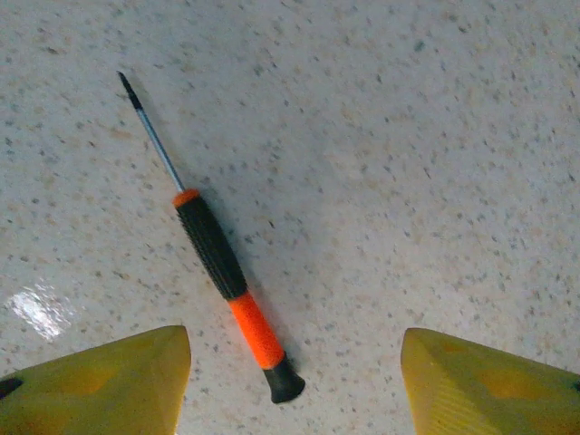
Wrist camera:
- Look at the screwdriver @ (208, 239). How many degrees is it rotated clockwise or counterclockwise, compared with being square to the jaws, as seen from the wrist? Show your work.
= Ends: upper (120, 71); lower (293, 398)
Axis, lower to upper (right, down, forward): (-0.46, -0.89, -0.04)
Fingers: (0.02, -0.46, 0.89)
Result: counterclockwise by 30 degrees
